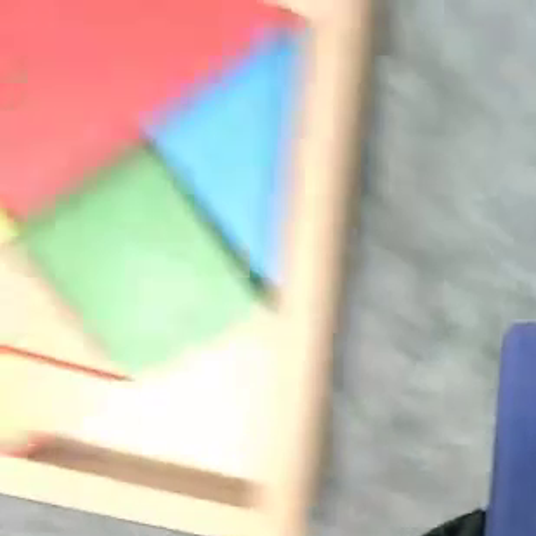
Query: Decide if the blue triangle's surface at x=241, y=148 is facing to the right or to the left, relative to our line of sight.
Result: To the left
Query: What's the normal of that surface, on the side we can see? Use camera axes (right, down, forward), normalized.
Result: [-0.33, 0.20, -0.92]
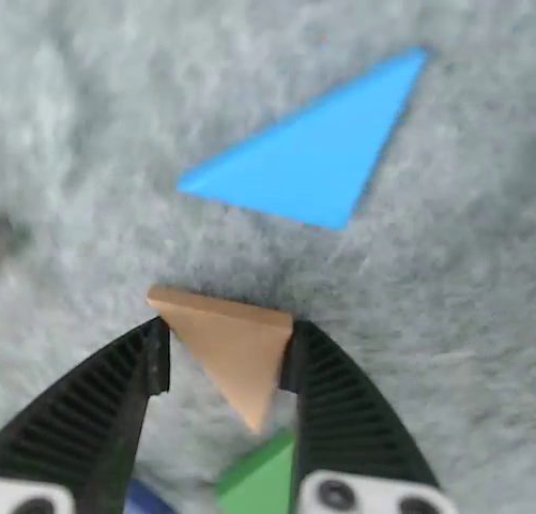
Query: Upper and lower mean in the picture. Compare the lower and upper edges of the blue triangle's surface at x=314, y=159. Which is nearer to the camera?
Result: The upper edge
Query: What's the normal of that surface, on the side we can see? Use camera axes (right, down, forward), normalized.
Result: [0.05, 0.49, -0.87]
